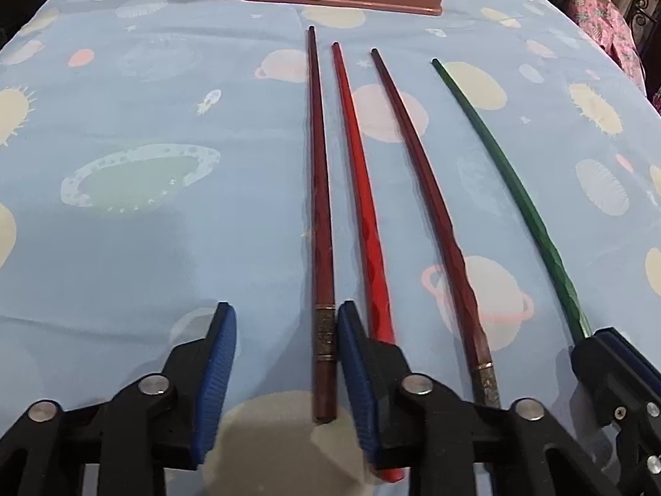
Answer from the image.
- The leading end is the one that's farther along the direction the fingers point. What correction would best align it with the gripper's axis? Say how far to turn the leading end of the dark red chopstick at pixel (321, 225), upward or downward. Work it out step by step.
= Ends: upper (310, 27); lower (325, 422)
Axis, lower to upper (right, down, forward): x=-0.04, y=-0.86, z=0.51
Fingers: x=-0.13, y=-0.35, z=0.93
Result: Turn it 39 deg down
